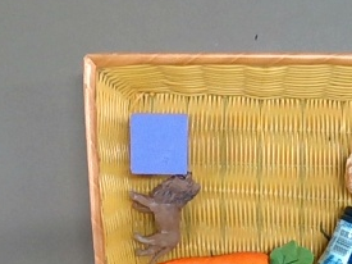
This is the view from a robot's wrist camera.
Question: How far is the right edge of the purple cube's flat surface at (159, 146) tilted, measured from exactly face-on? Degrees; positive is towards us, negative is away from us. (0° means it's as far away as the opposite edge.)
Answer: 4

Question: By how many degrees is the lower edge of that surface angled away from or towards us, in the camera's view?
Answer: Away by 3 degrees

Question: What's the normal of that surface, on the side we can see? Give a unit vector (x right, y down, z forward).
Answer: x=-0.04, y=0.02, z=-1.00

